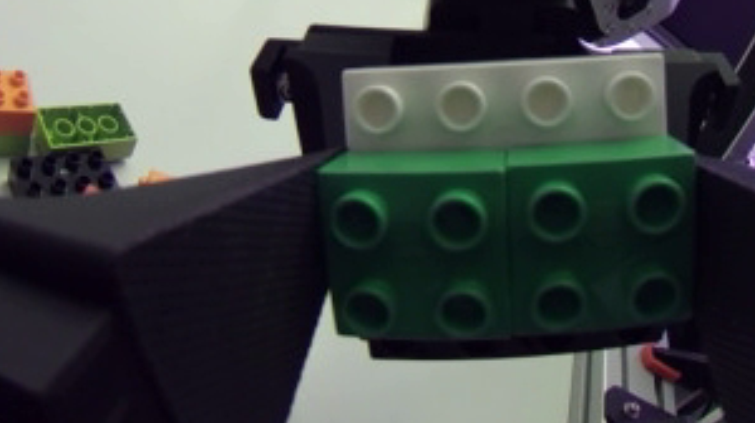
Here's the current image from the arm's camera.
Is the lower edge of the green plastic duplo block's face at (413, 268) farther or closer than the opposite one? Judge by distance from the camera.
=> farther
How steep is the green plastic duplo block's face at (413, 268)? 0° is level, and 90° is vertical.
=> 74°
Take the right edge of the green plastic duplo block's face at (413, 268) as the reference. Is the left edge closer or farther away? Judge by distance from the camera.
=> farther away
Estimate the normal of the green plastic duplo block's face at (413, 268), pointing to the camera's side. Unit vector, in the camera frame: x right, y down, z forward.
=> x=-0.21, y=0.27, z=-0.94
